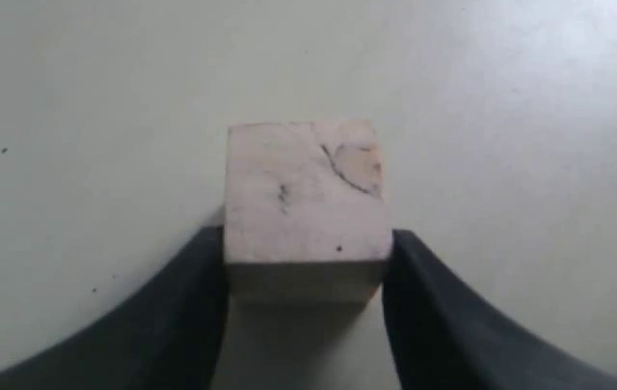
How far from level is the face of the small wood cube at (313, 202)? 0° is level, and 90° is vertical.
8 degrees
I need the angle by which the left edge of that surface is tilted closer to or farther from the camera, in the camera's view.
closer by 3 degrees
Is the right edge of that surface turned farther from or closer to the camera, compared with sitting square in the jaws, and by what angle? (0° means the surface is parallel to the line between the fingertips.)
farther by 2 degrees
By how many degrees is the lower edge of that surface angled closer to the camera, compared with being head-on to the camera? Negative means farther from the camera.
19
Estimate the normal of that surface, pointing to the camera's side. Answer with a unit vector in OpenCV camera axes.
[0.04, -0.33, -0.94]
